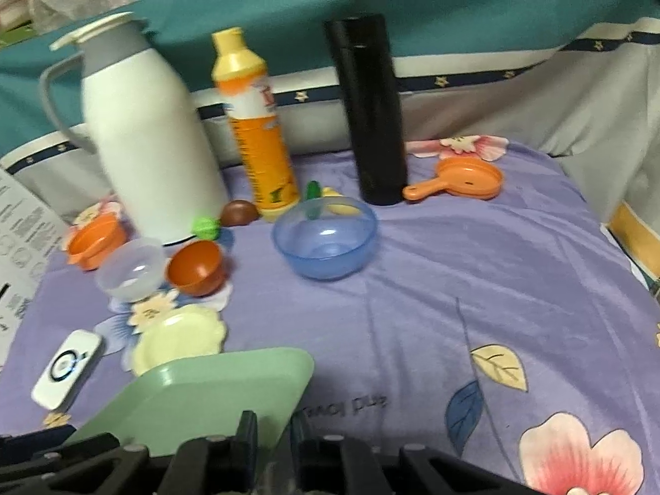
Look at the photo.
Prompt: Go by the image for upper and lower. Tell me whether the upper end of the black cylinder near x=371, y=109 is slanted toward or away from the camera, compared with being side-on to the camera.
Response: toward the camera

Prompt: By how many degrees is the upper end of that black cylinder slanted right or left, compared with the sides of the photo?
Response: left by 11 degrees

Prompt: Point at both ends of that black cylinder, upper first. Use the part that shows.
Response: x=350, y=16 and x=386, y=204

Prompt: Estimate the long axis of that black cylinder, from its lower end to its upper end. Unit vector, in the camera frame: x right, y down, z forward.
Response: [-0.18, -0.79, -0.59]

